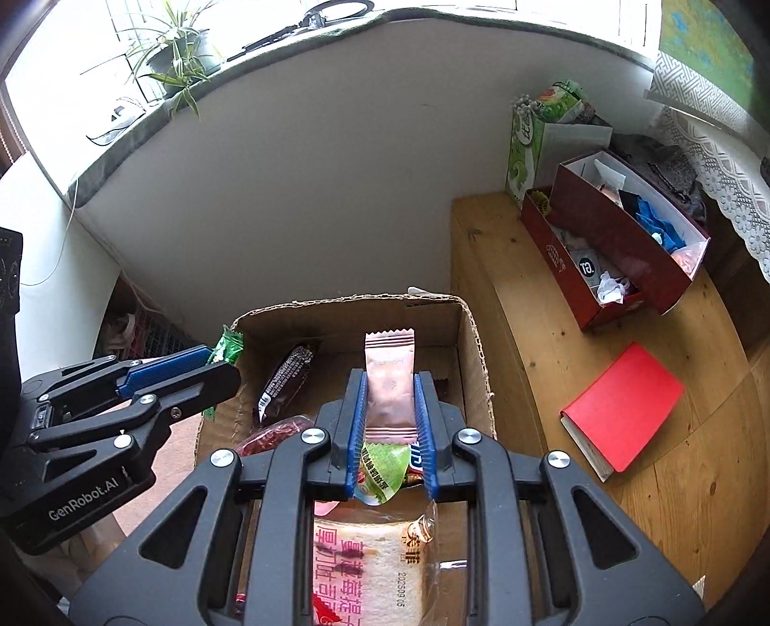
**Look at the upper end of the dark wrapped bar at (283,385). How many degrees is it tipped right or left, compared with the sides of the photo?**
32 degrees right

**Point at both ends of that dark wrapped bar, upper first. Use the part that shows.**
(310,343) and (258,427)

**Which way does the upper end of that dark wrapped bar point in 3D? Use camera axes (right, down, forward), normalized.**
x=0.48, y=-0.80, z=0.36

